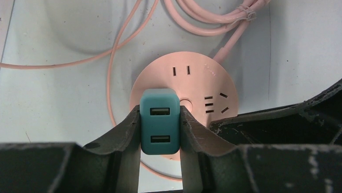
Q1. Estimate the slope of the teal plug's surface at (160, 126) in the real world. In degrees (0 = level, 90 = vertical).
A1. 5°

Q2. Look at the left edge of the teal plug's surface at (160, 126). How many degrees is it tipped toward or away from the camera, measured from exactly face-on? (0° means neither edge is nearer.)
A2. Toward the camera by 2°

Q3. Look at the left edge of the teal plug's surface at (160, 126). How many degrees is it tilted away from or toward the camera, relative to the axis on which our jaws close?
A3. Toward the camera by 3°

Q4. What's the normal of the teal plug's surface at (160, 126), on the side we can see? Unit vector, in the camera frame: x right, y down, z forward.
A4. (0.09, 0.01, -1.00)

